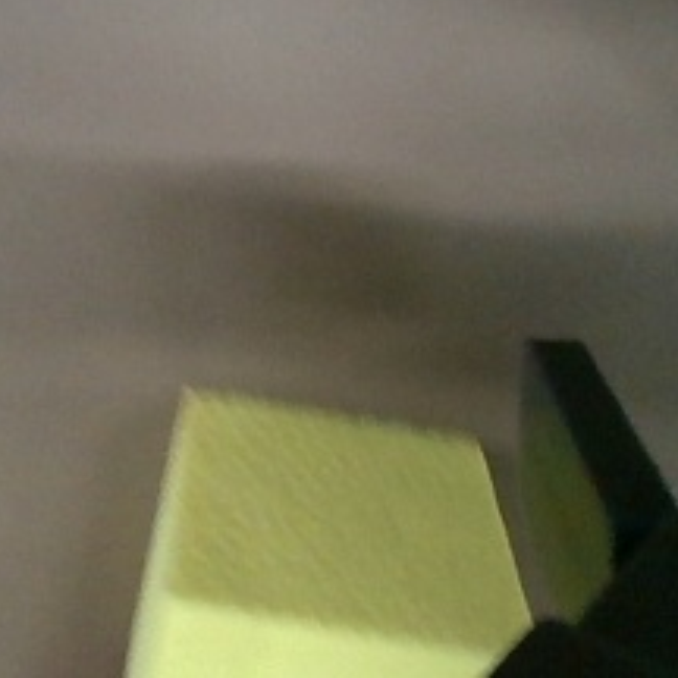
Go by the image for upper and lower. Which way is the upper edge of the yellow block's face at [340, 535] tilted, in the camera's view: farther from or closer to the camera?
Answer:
Farther
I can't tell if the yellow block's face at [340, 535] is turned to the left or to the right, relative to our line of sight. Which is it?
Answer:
Right
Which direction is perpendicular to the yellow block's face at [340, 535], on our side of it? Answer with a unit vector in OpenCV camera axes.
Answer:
x=0.18, y=-0.91, z=-0.38
